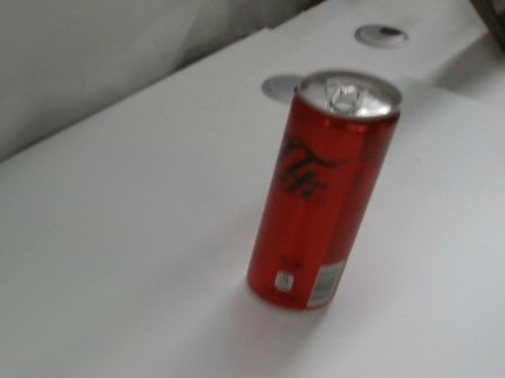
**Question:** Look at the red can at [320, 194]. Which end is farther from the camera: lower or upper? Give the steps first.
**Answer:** Ends: upper [356, 72]; lower [286, 307]
Axis, lower to upper (right, down, forward): x=0.16, y=-0.85, z=-0.51
Result: The lower end.

